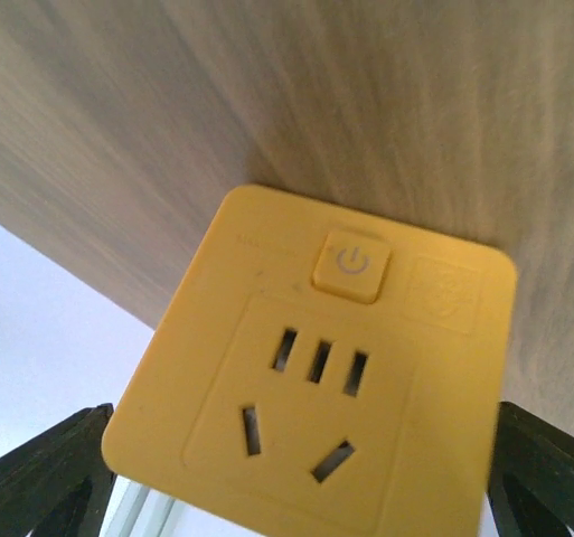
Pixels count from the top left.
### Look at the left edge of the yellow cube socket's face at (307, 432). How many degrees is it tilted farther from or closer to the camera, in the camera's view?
Farther by 1°.

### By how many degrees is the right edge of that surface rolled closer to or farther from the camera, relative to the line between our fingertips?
Closer by 1°.

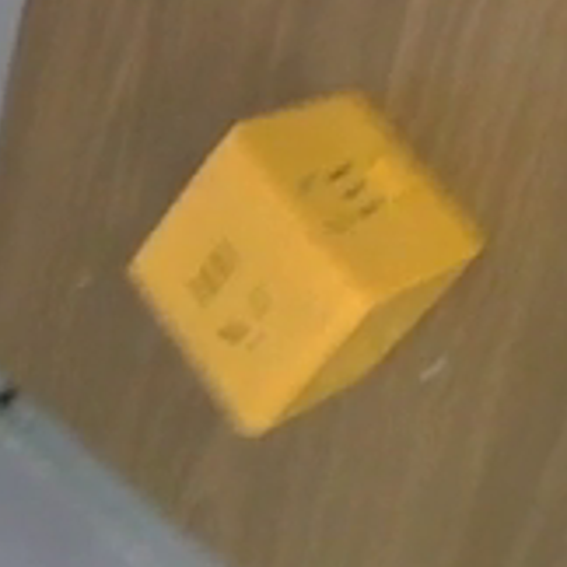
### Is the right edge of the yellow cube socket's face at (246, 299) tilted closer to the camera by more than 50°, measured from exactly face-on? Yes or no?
No.

